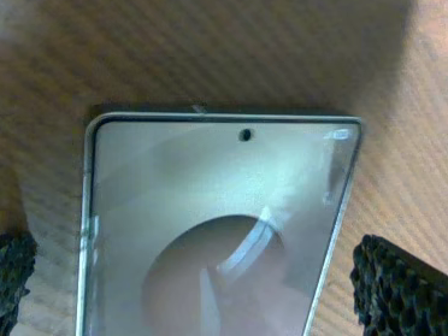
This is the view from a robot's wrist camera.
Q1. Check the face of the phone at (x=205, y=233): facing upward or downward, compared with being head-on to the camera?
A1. down

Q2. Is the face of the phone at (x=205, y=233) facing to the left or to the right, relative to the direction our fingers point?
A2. right

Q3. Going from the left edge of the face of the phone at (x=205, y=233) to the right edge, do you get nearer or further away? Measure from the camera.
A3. further away

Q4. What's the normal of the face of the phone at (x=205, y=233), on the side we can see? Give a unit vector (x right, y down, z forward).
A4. (0.42, 0.42, -0.80)

